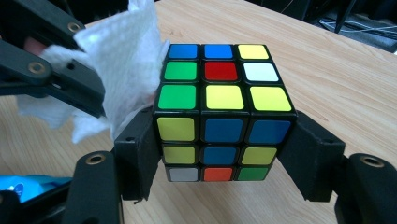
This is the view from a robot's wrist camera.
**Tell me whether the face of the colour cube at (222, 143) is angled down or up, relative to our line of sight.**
Down

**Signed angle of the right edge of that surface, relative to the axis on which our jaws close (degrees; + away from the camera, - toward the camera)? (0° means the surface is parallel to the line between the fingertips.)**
1

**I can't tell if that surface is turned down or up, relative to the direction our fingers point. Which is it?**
Down

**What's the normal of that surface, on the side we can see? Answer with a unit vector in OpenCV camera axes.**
[0.02, 0.67, -0.74]

